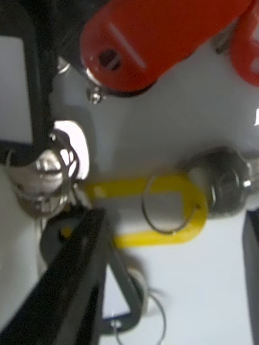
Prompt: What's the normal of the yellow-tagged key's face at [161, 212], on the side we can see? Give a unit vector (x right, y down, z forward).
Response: x=-0.08, y=0.55, z=-0.83

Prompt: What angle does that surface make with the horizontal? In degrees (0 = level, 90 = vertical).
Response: 2°.

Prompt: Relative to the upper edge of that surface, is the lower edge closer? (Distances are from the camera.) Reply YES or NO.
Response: NO

